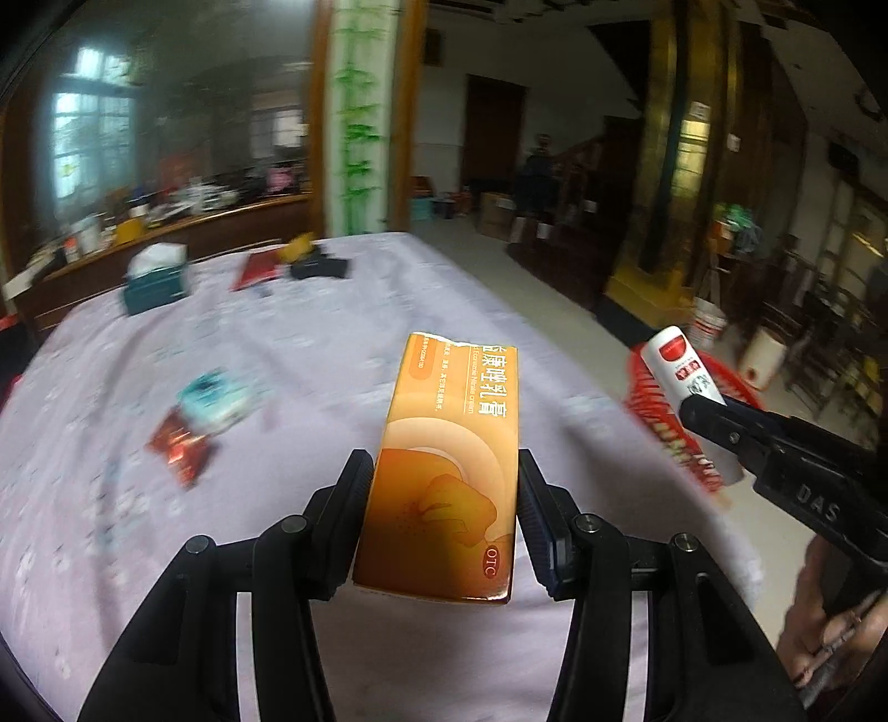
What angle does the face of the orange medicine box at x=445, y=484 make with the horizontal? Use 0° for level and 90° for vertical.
13°.
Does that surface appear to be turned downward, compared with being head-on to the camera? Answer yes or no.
No.
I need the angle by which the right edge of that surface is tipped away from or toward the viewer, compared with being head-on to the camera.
Away by 3°.
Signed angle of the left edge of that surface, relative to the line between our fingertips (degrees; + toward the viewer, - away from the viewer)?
1
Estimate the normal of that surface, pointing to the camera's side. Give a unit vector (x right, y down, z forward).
[0.04, -0.65, -0.76]
